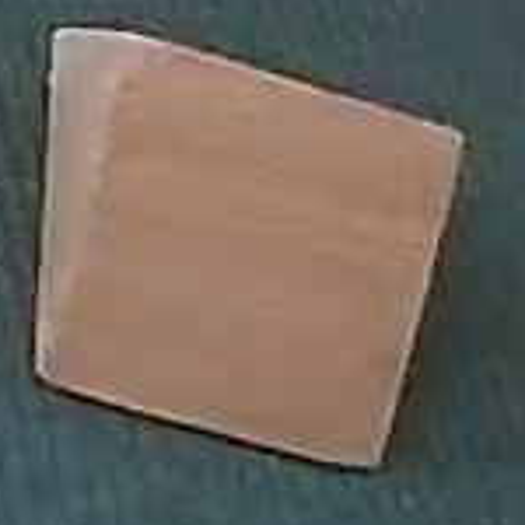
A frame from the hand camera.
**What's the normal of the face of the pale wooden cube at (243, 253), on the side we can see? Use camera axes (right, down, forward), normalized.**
[0.27, 0.07, -0.96]

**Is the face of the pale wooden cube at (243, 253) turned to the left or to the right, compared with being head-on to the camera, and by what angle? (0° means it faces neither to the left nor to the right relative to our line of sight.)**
15° right.

